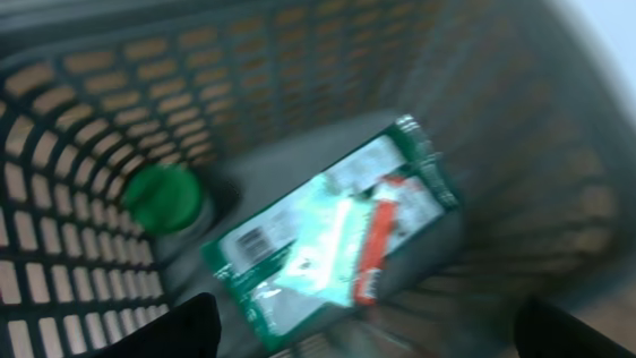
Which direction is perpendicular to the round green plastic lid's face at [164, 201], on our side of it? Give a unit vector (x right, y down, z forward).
[0.07, -0.30, -0.95]
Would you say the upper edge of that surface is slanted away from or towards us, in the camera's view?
away
